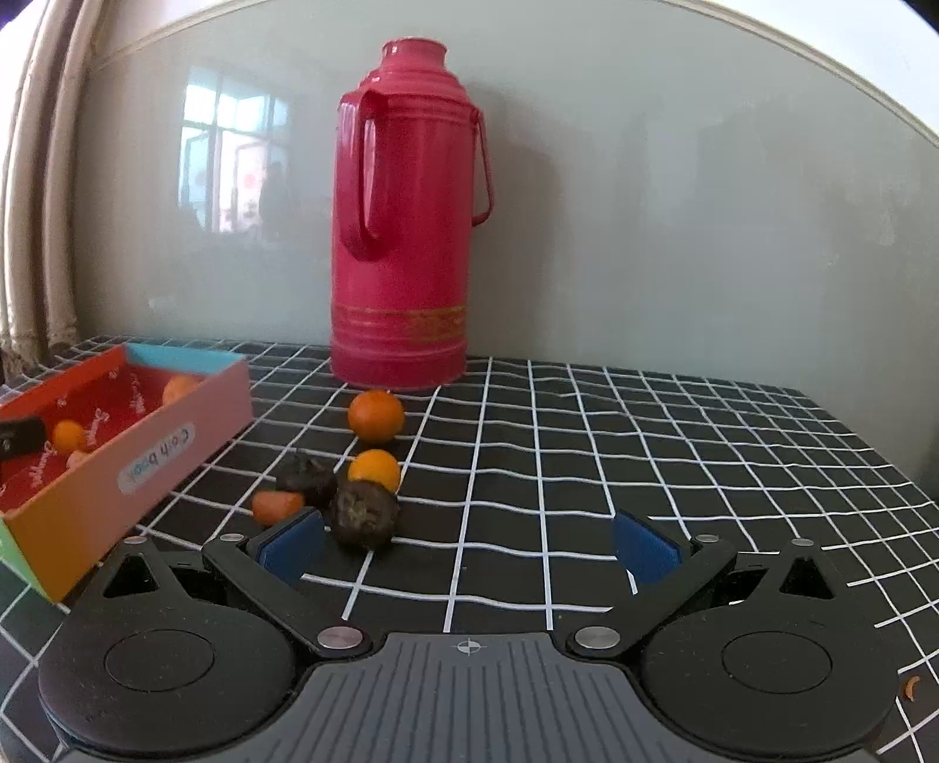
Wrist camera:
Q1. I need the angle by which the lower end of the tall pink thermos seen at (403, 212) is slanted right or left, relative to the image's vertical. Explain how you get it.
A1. Ends: lower (392, 390); upper (423, 38)
Result: 5° left.

